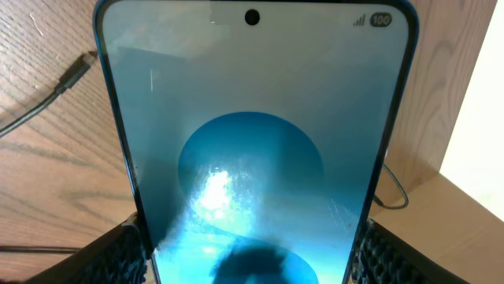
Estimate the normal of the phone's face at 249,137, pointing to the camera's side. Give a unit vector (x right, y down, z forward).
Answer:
[-0.05, 0.43, -0.90]
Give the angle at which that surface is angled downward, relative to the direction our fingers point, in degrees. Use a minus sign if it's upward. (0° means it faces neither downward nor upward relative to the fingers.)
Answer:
0
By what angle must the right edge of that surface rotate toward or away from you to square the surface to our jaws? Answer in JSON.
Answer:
{"turn": "away", "degrees": 2}
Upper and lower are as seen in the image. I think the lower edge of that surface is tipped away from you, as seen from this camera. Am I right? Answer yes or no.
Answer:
Yes.
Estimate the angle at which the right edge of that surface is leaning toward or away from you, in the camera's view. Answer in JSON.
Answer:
{"direction": "toward", "degrees": 4}
